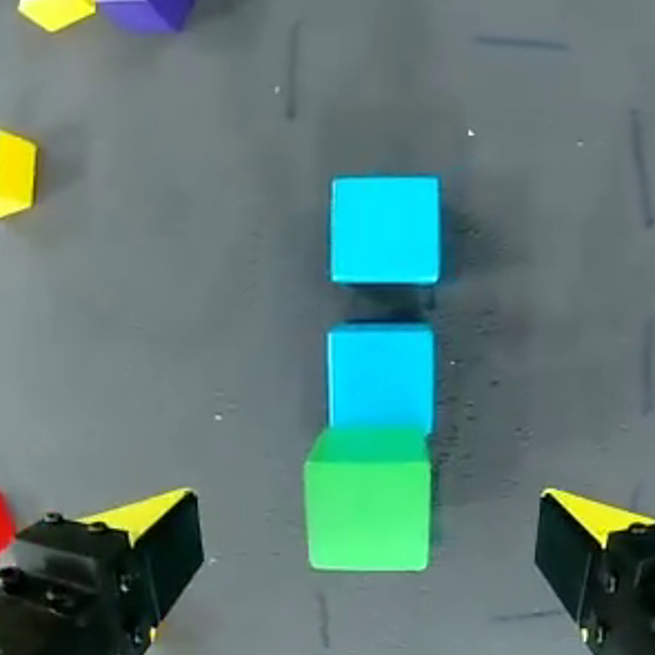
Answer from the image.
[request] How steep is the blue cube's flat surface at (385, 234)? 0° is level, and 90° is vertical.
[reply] 1°.
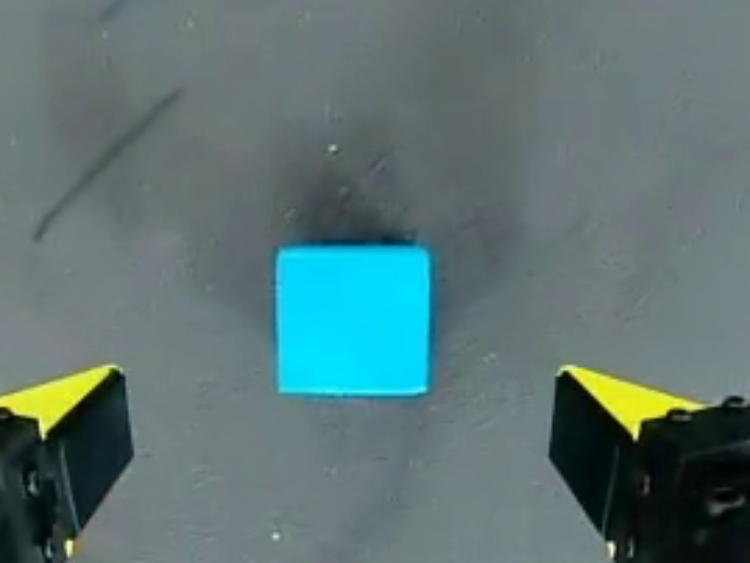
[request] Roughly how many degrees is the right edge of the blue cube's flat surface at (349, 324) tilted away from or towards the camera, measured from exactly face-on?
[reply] 3° towards.
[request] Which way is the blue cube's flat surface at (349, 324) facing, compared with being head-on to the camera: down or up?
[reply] Down.
